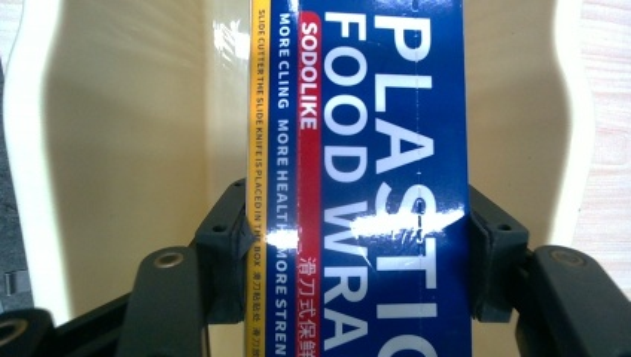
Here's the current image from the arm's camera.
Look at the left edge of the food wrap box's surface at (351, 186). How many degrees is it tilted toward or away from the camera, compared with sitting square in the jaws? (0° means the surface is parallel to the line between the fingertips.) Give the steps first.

Normal (right, down, forward): x=0.07, y=-0.03, z=-1.00
Line between the fingertips: x=1.00, y=0.00, z=0.00
Result: toward the camera by 4 degrees

